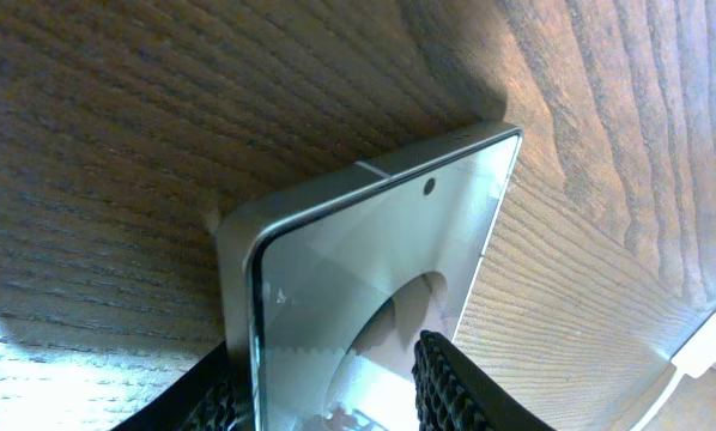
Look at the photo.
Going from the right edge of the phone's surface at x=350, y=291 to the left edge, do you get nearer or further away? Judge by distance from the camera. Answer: Nearer.
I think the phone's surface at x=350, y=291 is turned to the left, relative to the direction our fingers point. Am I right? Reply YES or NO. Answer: NO
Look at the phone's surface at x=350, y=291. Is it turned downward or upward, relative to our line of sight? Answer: Down.
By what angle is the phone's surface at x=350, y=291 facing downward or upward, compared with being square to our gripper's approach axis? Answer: 6° down.
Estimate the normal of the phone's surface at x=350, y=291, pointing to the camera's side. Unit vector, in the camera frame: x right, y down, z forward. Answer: (0.62, 0.43, -0.65)
